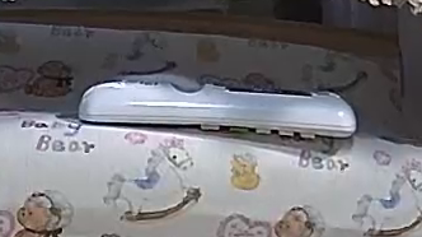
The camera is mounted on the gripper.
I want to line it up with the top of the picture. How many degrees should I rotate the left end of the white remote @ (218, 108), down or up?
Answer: Turn it 5° down.
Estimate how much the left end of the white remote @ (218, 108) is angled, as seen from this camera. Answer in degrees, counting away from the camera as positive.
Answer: -1
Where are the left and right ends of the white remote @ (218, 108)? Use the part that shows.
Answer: (79, 99) and (355, 123)
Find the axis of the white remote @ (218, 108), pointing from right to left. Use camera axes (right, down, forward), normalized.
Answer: (-1.00, -0.08, -0.02)
